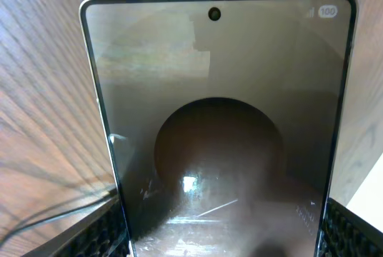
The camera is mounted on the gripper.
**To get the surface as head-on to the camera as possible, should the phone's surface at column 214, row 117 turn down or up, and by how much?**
Turn it up by 15°

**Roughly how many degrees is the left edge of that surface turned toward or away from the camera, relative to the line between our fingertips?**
Away by 2°

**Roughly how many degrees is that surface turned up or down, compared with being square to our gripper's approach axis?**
Up by 8°

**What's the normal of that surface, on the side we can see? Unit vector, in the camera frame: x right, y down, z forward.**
[-0.19, 0.31, -0.93]

